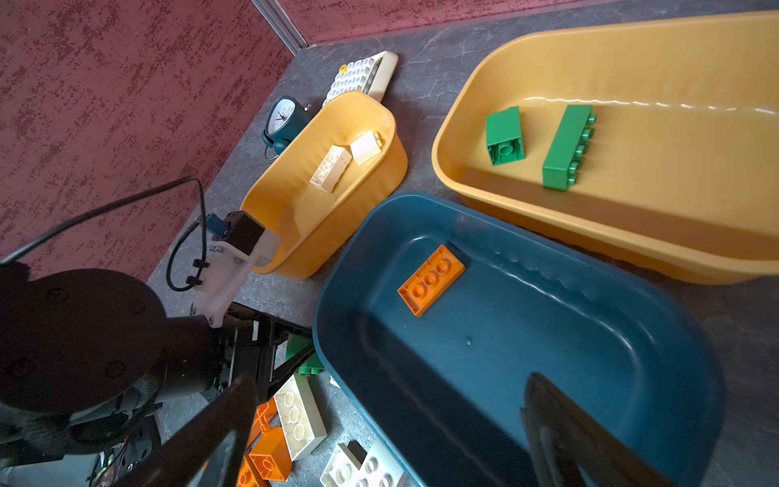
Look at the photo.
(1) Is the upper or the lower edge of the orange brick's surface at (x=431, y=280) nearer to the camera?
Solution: lower
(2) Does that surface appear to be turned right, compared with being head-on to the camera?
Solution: no
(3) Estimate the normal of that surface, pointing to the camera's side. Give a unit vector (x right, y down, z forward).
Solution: (-0.50, -0.37, -0.78)
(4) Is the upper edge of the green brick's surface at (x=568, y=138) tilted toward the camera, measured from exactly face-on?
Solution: no
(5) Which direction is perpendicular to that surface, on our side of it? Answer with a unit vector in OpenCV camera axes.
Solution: (-0.48, -0.40, -0.78)
